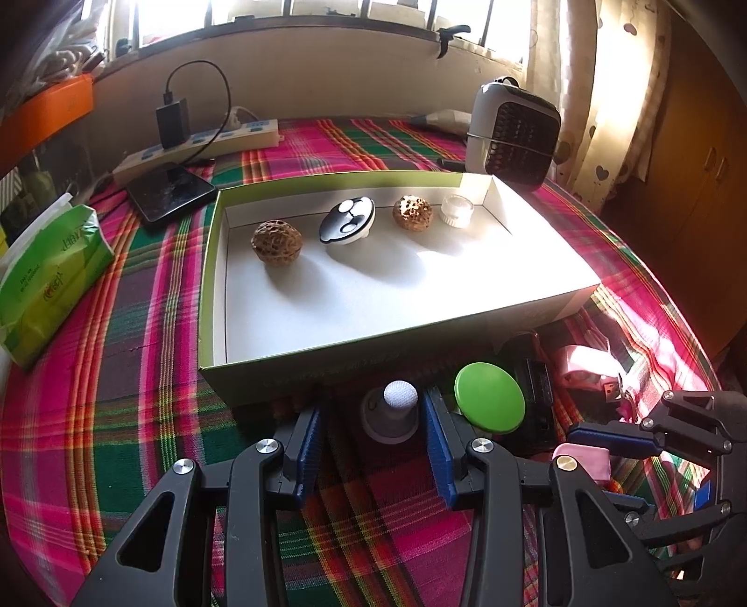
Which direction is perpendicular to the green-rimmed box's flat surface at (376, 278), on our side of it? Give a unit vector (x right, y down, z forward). (0.12, -0.64, -0.76)
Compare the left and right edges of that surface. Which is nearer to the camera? the left edge
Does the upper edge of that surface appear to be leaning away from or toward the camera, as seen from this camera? away from the camera
